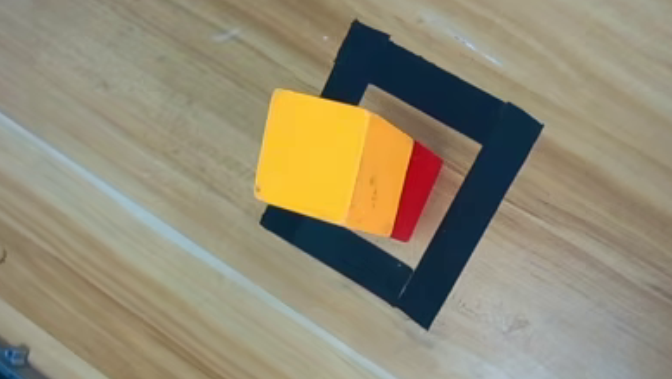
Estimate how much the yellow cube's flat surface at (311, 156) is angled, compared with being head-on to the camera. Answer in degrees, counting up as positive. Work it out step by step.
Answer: Normal (right, down, forward): x=-0.46, y=-0.16, z=-0.87
Result: 13
